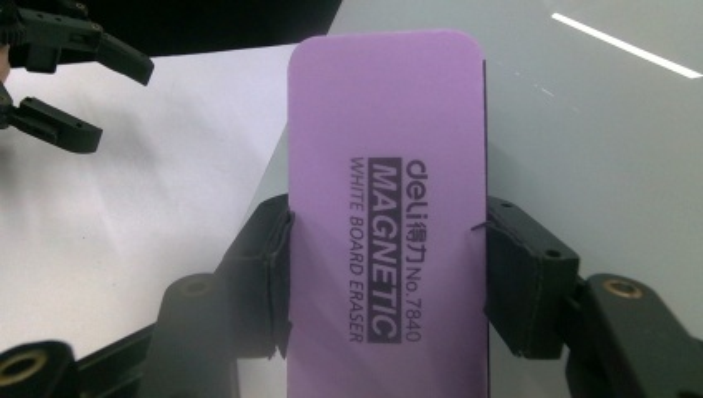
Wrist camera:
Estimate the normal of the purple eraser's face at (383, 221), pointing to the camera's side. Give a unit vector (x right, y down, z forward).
[-0.11, -0.01, -0.99]
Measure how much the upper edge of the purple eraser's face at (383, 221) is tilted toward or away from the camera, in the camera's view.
Toward the camera by 3 degrees.
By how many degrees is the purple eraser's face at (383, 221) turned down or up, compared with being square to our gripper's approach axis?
Up by 18 degrees.
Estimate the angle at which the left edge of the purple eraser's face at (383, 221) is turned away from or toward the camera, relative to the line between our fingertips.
Away from the camera by 7 degrees.
